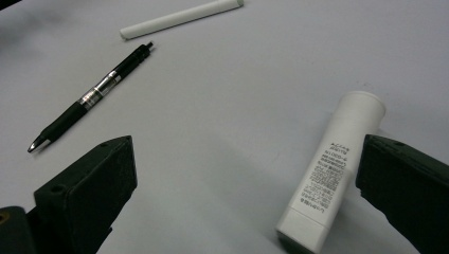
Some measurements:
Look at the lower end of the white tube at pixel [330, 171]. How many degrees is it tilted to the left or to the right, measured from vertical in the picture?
To the left by 26 degrees.
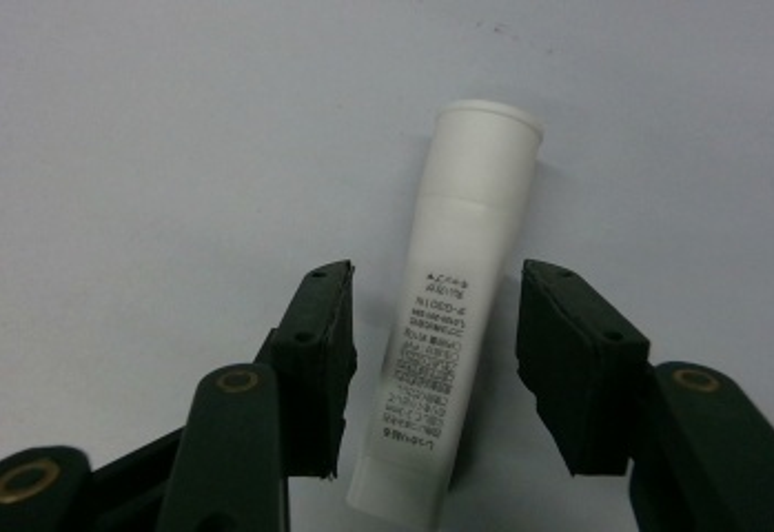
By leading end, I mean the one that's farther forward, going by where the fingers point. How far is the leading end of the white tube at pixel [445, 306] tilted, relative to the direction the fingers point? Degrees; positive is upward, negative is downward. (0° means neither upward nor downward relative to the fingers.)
70
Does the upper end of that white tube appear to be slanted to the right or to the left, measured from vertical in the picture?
To the right.
